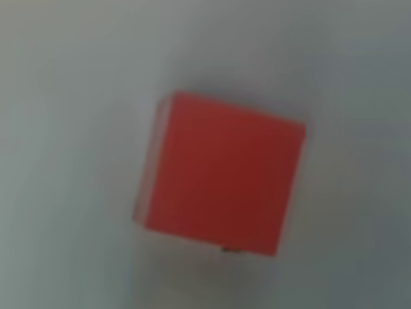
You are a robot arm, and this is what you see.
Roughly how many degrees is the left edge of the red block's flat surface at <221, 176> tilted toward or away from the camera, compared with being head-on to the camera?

toward the camera by 11°

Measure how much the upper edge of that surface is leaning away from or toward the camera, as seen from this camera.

0°

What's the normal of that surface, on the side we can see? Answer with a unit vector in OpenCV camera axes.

x=0.17, y=-0.03, z=-0.98

